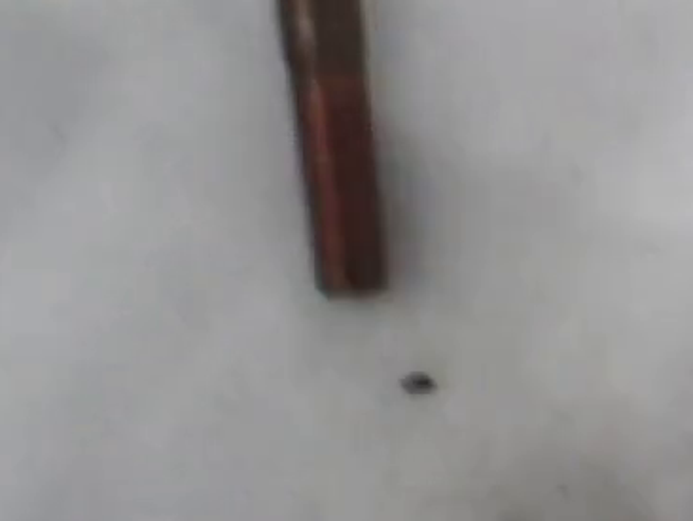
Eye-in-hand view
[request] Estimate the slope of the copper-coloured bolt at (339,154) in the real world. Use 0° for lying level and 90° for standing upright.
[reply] 0 degrees.
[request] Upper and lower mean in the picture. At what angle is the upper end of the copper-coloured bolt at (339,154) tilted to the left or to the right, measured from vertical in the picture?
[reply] To the left by 7 degrees.
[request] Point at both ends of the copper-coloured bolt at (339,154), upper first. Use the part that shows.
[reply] (319,0) and (357,294)
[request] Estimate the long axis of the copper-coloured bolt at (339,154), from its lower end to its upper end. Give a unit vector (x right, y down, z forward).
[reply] (-0.10, -0.99, -0.02)
